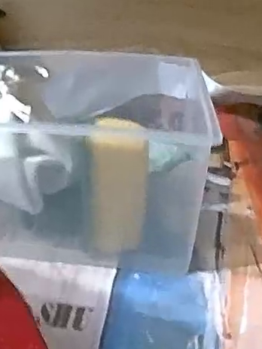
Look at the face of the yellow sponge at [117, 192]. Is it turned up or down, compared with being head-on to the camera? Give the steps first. Normal (right, down, forward): x=-0.06, y=0.49, z=-0.87
Result: Down.
